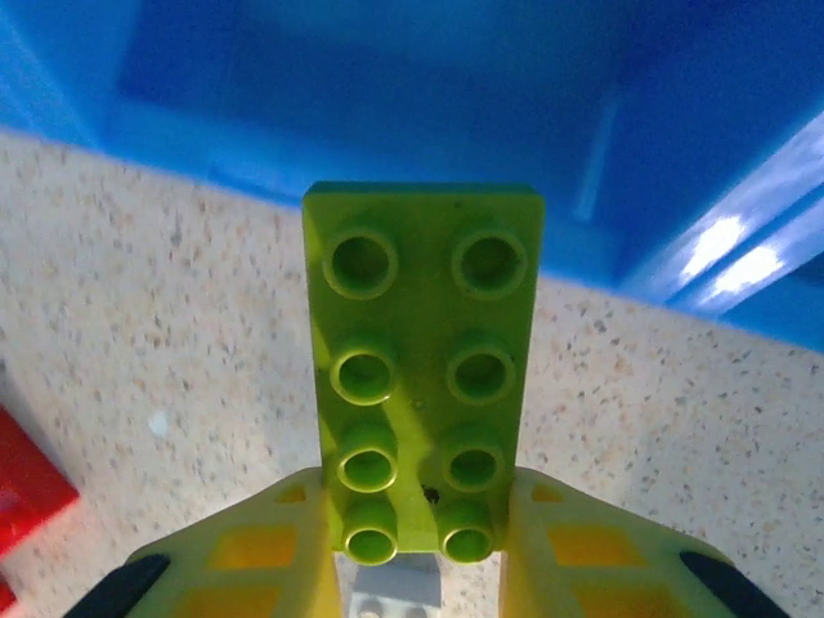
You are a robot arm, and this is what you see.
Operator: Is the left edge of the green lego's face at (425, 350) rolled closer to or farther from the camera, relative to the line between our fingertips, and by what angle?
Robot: 0°
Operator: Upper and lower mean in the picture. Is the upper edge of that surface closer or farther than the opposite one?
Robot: closer
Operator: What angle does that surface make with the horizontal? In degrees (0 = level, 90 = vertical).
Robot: 13°
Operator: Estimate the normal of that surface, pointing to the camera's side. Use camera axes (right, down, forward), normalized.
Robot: [-0.01, 0.36, -0.93]
